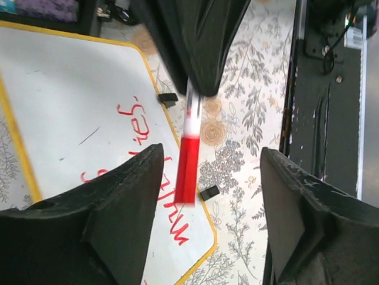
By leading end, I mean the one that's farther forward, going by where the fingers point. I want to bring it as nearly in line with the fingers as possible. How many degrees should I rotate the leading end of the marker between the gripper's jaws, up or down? Turn it 36 deg down.
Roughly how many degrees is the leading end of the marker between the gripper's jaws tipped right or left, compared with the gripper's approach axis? 6 deg right.
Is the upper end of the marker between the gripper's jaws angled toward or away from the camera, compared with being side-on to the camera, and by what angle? 1 deg toward.
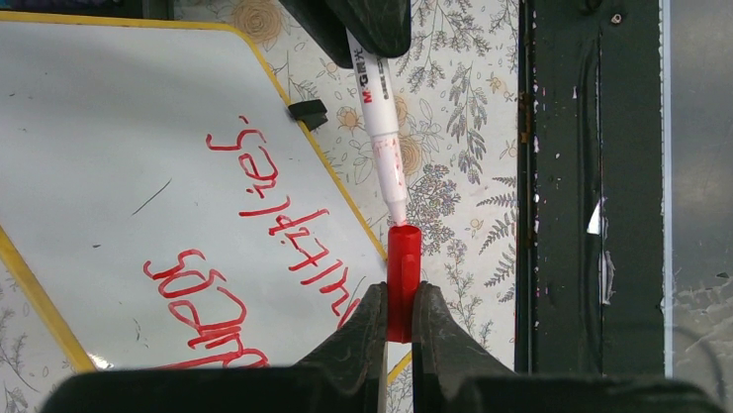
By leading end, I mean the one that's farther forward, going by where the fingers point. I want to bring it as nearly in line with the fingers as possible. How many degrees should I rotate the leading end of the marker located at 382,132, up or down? Turn it 59 deg down.
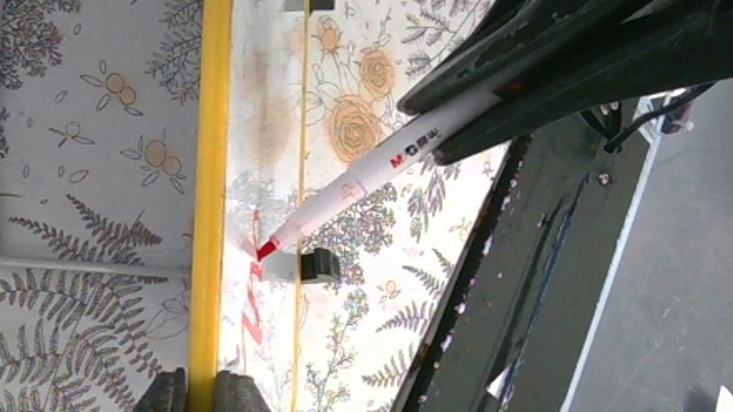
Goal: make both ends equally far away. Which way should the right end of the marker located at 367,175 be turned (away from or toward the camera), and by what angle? Turn it 3 deg away from the camera.
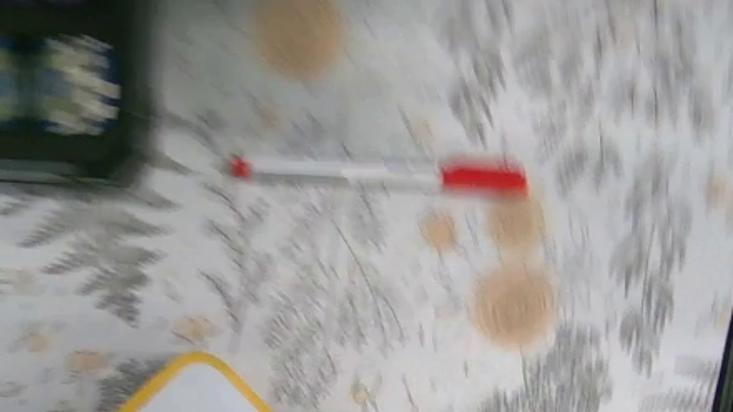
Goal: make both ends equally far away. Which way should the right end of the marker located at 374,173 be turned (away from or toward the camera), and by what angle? Turn it 7 deg toward the camera.
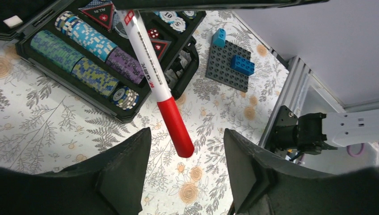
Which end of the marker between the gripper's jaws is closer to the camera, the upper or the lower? Upper.
